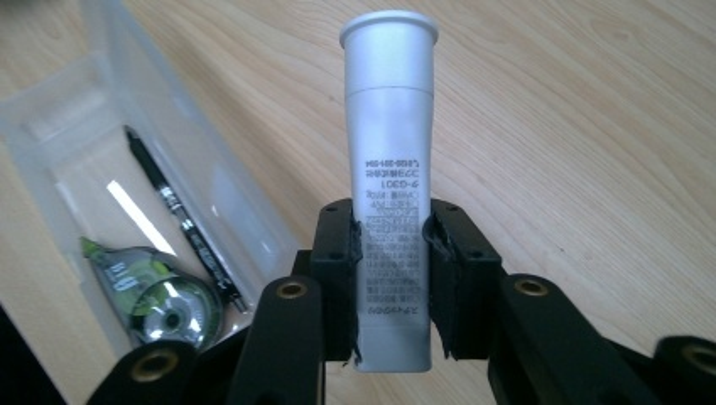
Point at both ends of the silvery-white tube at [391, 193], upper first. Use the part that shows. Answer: [389, 11] and [393, 371]
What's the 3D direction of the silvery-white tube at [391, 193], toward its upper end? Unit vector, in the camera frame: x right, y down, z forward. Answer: (-0.01, -1.00, 0.01)
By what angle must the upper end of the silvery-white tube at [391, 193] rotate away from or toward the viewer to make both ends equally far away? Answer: turn it toward the viewer by 2 deg
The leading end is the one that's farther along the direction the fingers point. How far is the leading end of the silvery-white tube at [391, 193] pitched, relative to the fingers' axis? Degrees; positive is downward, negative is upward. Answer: -72
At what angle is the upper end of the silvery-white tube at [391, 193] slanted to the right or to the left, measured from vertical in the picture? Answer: left by 1 deg
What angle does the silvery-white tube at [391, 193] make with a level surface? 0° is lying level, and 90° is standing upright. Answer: 16 deg
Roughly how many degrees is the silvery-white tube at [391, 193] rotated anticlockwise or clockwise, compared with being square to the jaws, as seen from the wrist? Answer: anticlockwise by 1 deg
